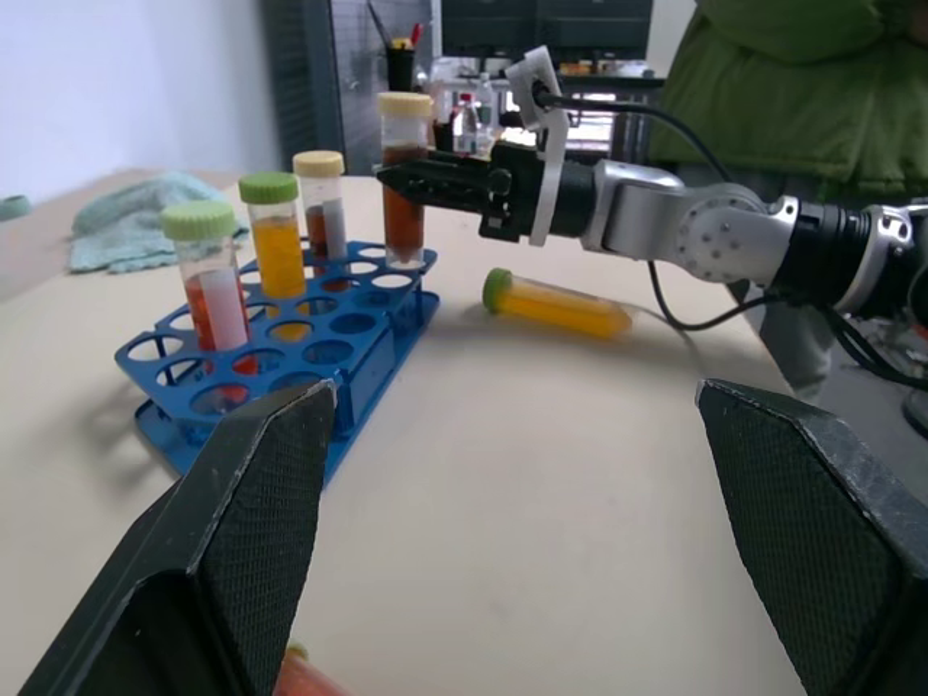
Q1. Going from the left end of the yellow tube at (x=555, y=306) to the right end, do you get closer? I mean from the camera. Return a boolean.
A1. true

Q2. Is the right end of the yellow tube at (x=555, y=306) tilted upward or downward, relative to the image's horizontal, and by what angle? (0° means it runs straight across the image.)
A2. 14° down

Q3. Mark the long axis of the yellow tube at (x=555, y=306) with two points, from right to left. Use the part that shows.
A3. (x=630, y=326) and (x=483, y=288)

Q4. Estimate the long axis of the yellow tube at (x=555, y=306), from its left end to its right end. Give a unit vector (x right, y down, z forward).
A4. x=0.89, y=0.27, z=-0.37

